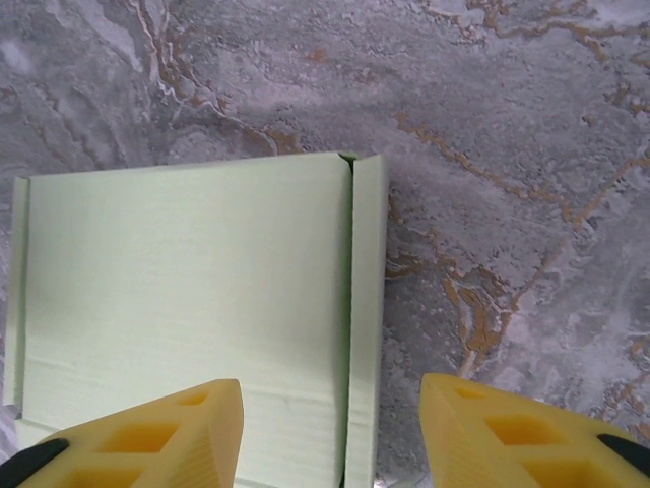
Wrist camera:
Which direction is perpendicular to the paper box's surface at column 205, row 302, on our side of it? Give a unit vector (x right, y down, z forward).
(-0.37, -0.02, -0.93)
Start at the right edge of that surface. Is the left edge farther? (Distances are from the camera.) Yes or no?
Yes
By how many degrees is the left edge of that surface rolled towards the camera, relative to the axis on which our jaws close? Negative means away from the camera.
-21
